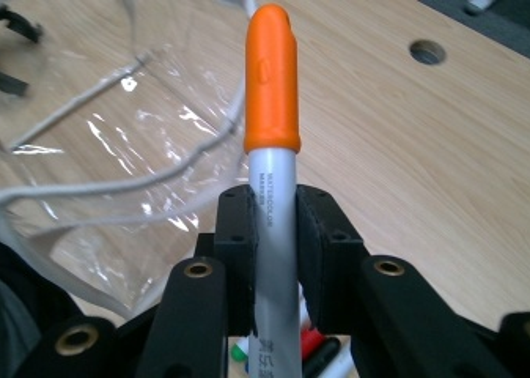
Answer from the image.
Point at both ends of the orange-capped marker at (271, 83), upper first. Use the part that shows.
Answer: (272, 5) and (271, 152)
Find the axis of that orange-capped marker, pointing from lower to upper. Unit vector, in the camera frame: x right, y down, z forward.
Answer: (0.01, -0.97, 0.26)
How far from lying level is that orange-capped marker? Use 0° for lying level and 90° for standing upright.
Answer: 12 degrees
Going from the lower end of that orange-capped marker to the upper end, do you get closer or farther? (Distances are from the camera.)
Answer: farther
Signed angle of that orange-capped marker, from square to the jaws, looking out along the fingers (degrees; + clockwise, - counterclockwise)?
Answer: 2
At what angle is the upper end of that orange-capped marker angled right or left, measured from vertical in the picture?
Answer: right by 1 degree
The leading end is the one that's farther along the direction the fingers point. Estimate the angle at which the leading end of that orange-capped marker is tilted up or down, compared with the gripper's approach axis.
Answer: up by 57 degrees
